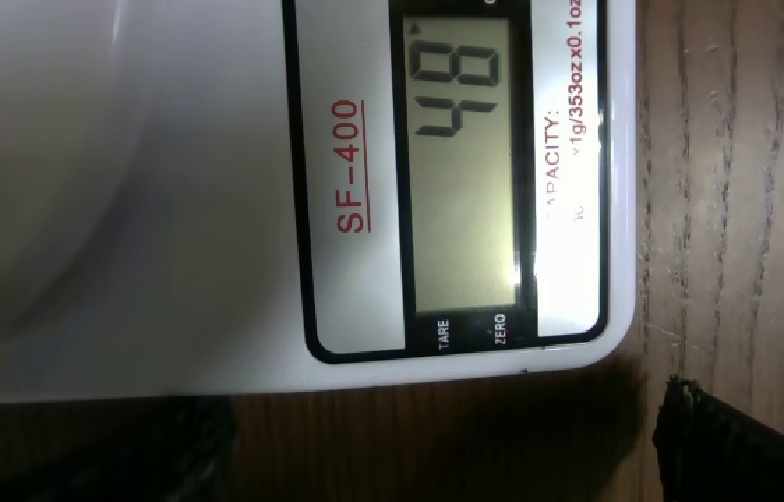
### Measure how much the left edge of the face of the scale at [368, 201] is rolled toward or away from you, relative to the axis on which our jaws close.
8 degrees toward

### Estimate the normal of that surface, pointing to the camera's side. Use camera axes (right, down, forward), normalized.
x=0.01, y=0.08, z=-1.00

